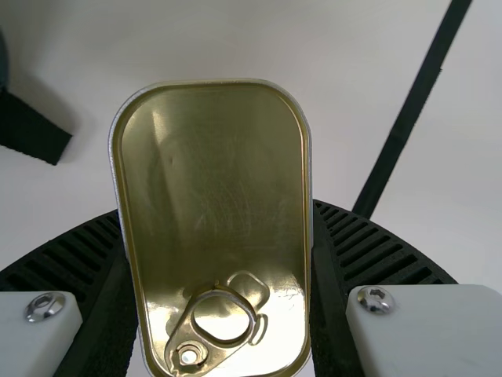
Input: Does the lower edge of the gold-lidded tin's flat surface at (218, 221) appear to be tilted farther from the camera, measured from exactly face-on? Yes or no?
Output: Yes
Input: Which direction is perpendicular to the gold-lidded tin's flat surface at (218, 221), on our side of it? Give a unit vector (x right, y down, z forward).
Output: x=0.08, y=0.11, z=-0.99
